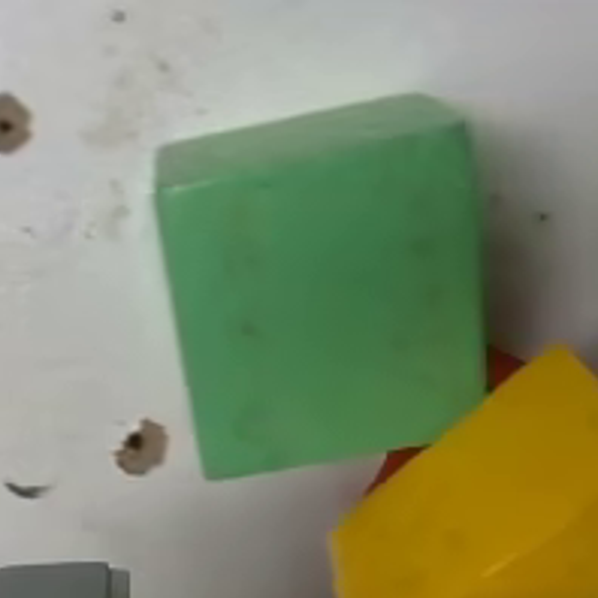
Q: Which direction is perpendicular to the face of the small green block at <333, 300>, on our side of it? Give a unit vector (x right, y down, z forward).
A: x=0.11, y=0.20, z=-0.97
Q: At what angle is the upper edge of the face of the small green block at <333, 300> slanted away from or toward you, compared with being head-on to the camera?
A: toward me by 12°
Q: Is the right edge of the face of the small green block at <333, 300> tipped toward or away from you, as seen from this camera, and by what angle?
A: away from me by 8°
